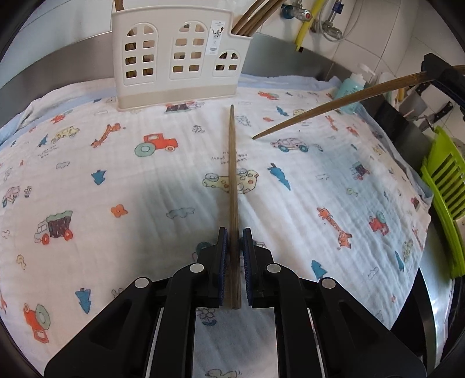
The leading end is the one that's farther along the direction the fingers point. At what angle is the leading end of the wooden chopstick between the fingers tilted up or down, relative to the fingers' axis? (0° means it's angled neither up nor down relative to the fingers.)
40° up
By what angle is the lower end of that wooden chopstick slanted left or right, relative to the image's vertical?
1° right
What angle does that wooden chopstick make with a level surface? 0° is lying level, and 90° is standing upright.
1°
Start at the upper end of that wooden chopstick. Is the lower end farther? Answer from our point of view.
no
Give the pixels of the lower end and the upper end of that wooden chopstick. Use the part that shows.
(235, 309) and (231, 104)
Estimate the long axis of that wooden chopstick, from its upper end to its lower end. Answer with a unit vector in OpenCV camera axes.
[0.01, 0.82, -0.57]
